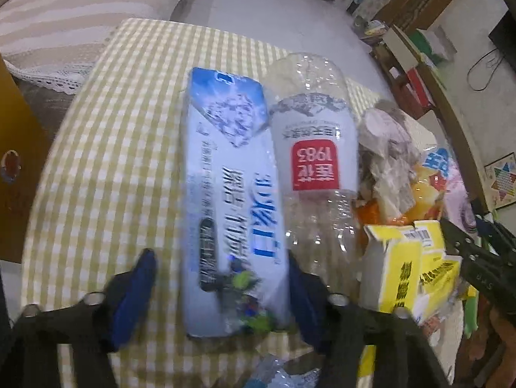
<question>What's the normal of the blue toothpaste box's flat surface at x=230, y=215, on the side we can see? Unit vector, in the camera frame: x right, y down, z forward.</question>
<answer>x=0.40, y=-0.33, z=-0.85</answer>
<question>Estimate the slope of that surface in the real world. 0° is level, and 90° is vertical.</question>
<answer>1 degree</answer>
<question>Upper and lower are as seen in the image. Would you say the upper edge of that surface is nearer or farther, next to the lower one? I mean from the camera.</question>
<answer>farther</answer>
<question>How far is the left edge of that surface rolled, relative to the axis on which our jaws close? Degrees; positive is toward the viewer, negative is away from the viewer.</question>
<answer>14</answer>
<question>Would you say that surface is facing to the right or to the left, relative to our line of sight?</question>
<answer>right</answer>
